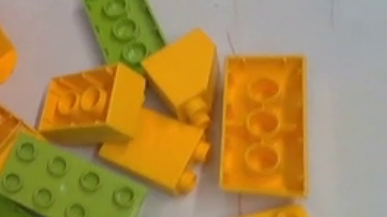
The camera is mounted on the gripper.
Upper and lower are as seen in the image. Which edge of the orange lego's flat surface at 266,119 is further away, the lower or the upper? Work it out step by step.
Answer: Normal (right, down, forward): (-0.13, -0.45, -0.88)
Result: the upper edge
